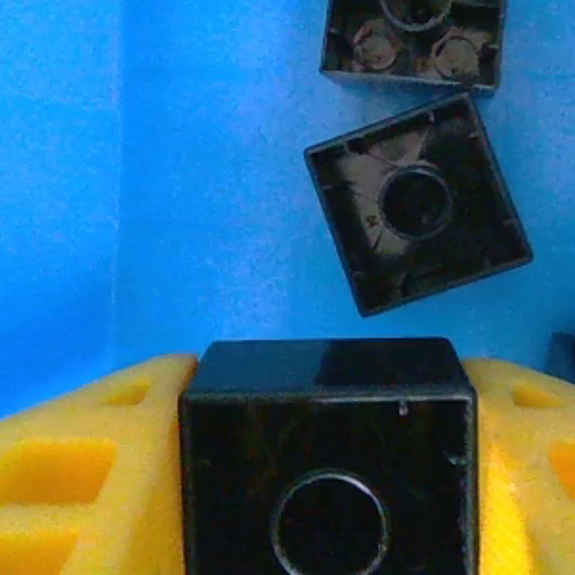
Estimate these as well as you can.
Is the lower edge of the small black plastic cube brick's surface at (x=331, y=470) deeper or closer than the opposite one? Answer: Deeper.
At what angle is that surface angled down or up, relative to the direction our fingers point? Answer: 21 deg up.
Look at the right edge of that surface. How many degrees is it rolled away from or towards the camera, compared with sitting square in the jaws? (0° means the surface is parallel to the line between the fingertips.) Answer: 2 deg towards.
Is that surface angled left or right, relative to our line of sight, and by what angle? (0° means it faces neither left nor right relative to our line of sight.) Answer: 2 deg left.
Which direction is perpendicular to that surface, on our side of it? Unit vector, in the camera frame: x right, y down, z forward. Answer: [-0.08, 0.31, -0.95]
